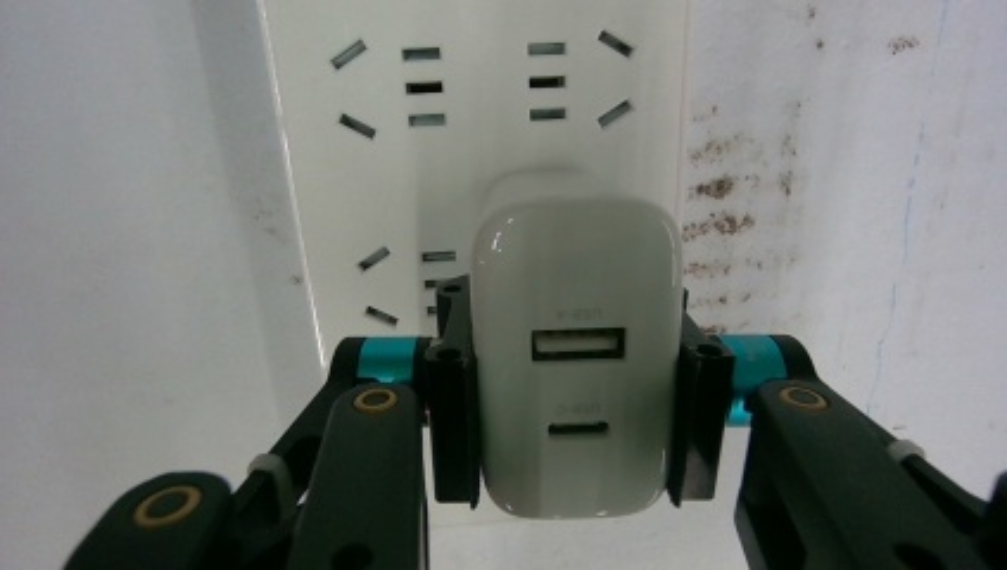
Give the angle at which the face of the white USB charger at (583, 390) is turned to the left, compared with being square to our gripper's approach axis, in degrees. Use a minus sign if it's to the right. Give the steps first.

Normal (right, down, forward): [0.03, 0.28, -0.96]
Fingers: [-0.01, -0.31, 0.95]
Result: -2

